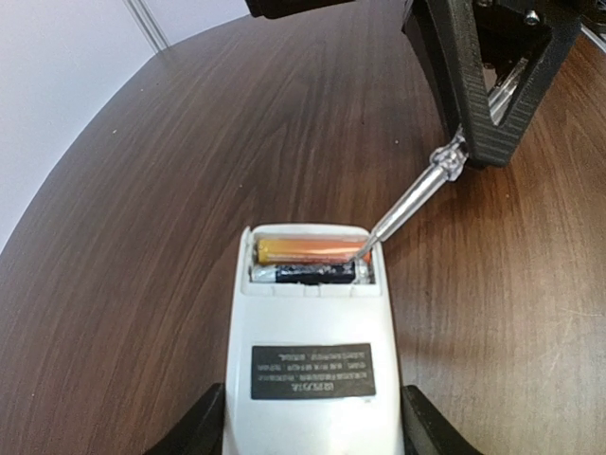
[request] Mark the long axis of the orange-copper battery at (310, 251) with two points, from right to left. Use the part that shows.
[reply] (363, 252) and (257, 251)
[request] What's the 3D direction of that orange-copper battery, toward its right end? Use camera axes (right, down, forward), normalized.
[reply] (1.00, 0.01, 0.00)
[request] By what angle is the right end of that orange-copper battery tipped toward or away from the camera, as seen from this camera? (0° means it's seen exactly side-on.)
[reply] away from the camera by 1 deg
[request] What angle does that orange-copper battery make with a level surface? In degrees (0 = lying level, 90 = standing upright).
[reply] 19 deg
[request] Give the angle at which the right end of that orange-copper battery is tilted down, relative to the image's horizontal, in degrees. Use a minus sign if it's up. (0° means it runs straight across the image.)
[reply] 1
